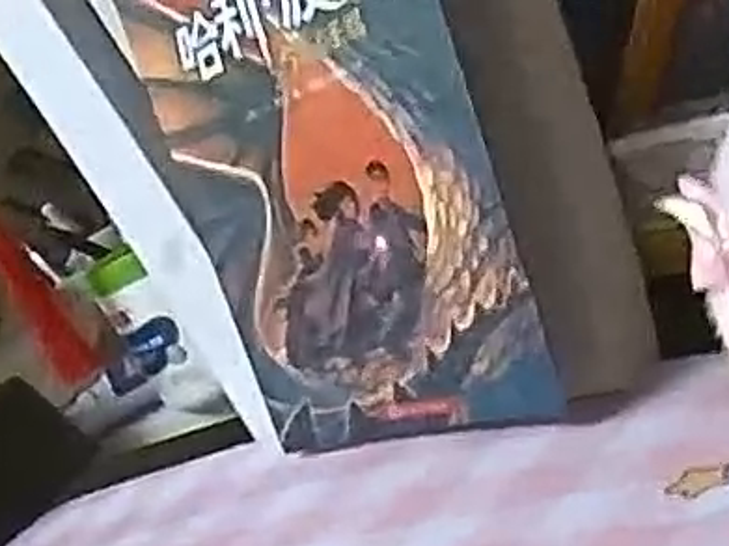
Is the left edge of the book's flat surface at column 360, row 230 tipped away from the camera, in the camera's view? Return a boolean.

true

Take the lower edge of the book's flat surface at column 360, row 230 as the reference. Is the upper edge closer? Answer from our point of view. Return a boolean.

true

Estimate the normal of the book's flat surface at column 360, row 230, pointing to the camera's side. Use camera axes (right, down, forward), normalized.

[-0.74, 0.26, -0.63]

